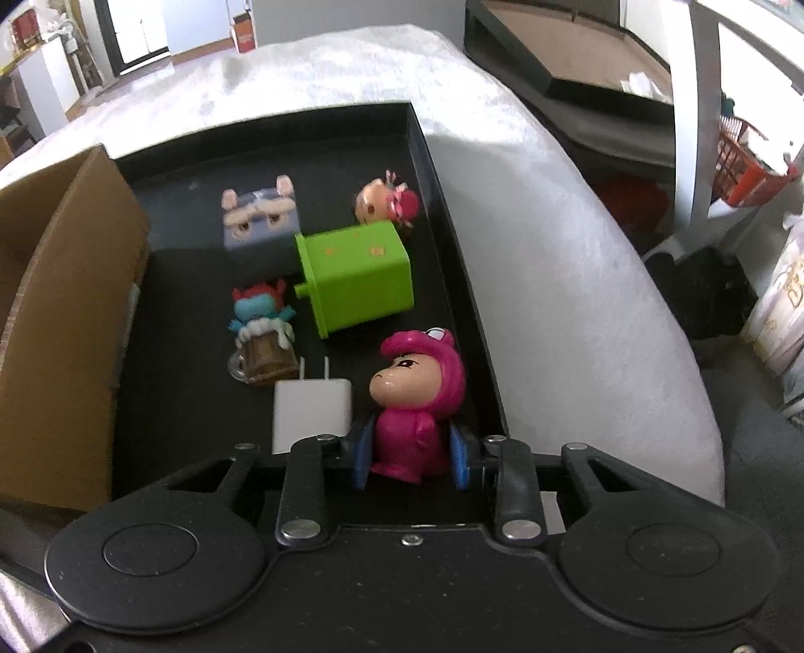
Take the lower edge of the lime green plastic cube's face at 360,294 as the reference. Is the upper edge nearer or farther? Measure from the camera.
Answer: nearer
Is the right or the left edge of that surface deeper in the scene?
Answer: the right edge
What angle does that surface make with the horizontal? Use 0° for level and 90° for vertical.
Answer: 64°
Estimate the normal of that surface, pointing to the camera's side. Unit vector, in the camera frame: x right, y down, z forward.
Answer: (0.38, 0.49, -0.78)
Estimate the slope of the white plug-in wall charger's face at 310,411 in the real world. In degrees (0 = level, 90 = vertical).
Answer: 2°
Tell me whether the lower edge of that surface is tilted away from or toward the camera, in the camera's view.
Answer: toward the camera
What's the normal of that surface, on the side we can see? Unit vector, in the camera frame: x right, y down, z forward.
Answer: (0.01, -0.47, -0.89)
